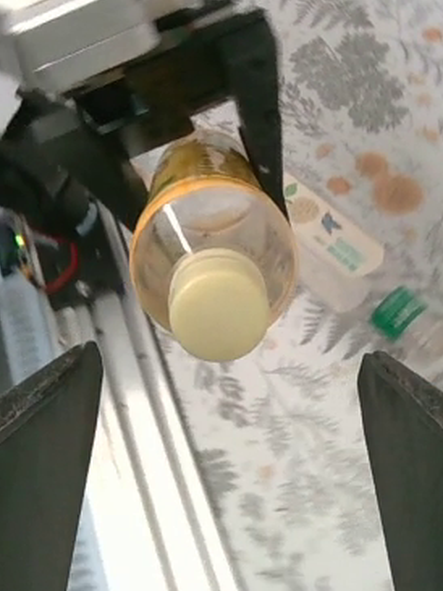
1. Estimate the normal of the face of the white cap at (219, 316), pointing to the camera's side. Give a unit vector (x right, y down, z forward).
(0.06, 0.28, -0.96)
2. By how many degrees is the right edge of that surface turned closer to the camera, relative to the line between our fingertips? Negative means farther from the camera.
-5
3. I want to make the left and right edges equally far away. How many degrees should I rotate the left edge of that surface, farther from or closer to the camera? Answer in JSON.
{"turn": "farther", "degrees": 4}
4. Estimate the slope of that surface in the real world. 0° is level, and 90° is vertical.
45°
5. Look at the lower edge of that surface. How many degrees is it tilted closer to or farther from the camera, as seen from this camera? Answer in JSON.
{"direction": "farther", "degrees": 18}
